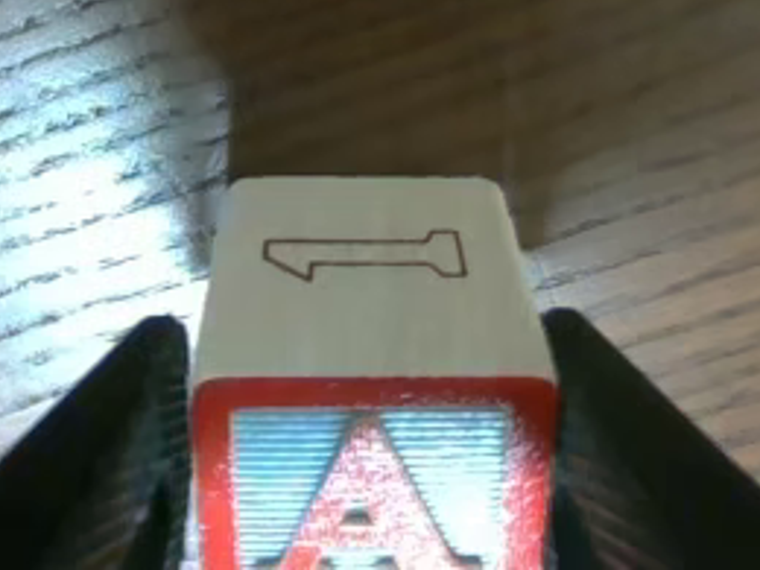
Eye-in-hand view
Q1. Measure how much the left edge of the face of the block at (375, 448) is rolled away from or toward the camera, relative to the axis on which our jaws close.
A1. Toward by 2°

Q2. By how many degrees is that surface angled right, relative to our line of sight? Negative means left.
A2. 4

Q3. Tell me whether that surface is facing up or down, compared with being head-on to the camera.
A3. Down

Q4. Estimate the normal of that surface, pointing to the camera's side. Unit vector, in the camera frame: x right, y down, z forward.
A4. [0.05, 0.49, -0.87]

